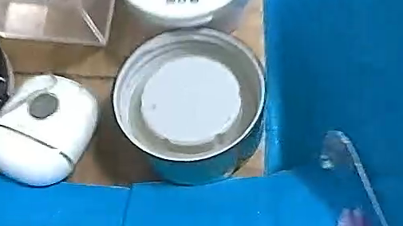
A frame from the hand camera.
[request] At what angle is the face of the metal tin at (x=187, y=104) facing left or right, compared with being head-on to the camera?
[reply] left by 4°
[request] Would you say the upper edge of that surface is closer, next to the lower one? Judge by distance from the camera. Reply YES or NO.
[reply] NO
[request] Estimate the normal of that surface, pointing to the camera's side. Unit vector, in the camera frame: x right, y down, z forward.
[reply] x=-0.04, y=-0.15, z=-0.99
